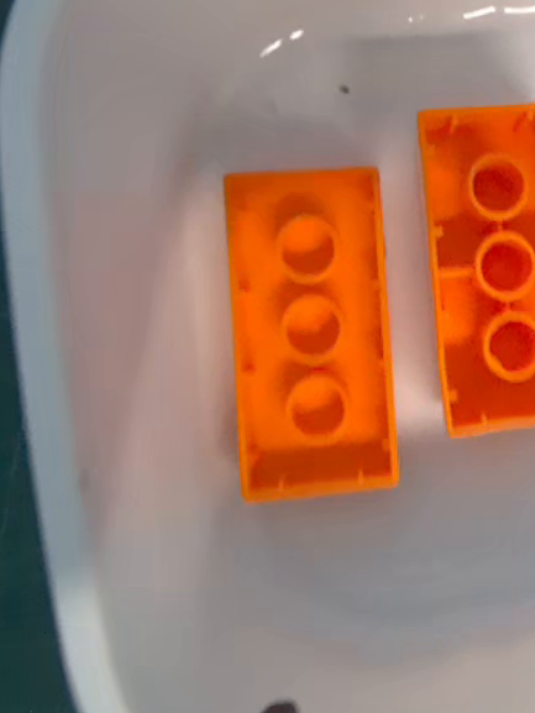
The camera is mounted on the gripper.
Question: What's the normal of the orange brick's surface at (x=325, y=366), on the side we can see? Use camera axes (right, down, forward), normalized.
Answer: [-0.13, 0.10, -0.99]

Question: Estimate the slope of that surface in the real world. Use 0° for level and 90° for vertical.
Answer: 1°

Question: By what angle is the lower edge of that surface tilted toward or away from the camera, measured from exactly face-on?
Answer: 6° away

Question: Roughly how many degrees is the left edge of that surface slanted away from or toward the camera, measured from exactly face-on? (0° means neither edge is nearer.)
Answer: 4° away

